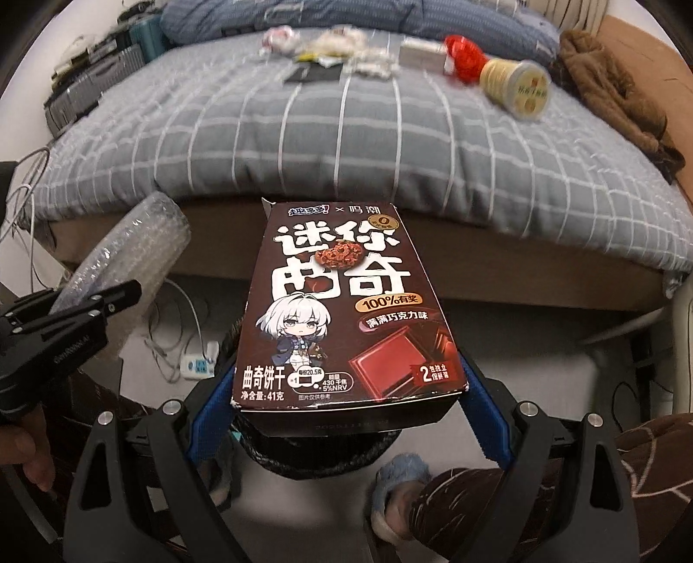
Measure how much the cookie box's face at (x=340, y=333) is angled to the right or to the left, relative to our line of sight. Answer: to the left by 1°
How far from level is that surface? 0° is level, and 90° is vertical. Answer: 19°
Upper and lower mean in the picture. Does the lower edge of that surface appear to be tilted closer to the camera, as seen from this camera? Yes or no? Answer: yes
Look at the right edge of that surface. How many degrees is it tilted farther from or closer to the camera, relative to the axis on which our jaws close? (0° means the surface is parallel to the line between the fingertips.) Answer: farther from the camera by 1°
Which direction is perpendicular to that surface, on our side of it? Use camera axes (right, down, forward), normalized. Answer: [0.01, -0.72, -0.70]
